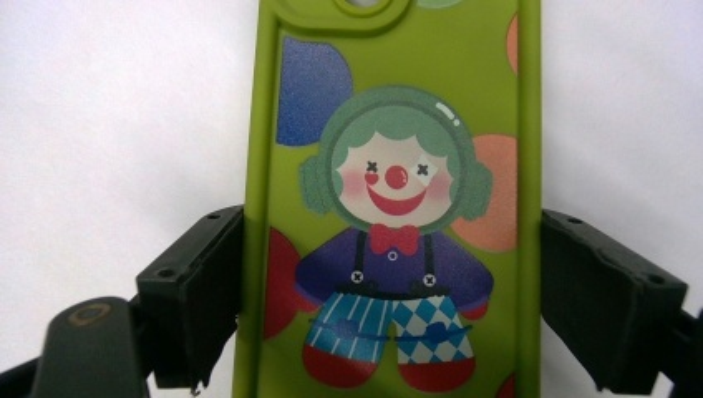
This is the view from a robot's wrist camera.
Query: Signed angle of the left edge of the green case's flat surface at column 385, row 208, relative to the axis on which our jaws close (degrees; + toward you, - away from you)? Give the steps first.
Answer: Normal (right, down, forward): [-0.03, -0.09, -1.00]
Line between the fingertips: [1.00, 0.01, 0.01]
Result: -2
